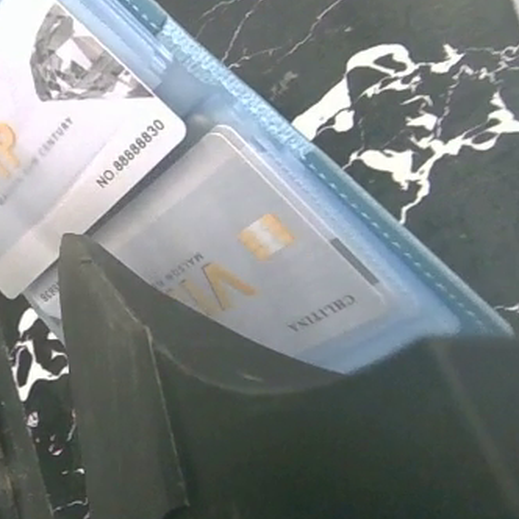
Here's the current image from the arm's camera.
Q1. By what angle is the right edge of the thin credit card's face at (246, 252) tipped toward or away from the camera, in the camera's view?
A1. 10° toward the camera

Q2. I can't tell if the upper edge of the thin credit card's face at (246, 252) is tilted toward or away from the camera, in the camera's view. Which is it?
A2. toward the camera

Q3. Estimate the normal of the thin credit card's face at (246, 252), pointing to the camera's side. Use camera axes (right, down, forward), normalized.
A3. (-0.14, 0.46, -0.88)

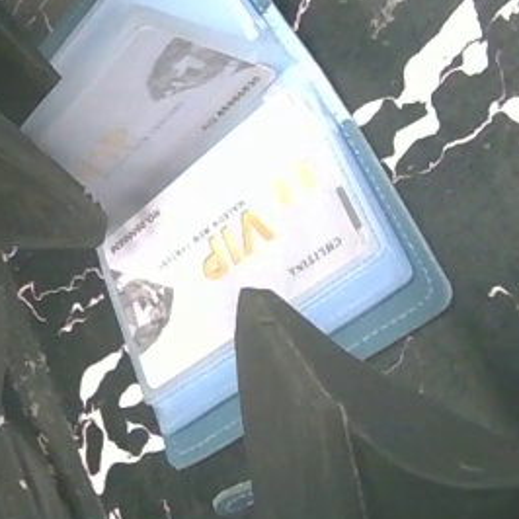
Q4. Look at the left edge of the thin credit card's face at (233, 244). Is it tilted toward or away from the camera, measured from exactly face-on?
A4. away from the camera

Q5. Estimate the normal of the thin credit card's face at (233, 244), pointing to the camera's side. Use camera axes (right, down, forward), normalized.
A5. (-0.57, -0.04, -0.82)

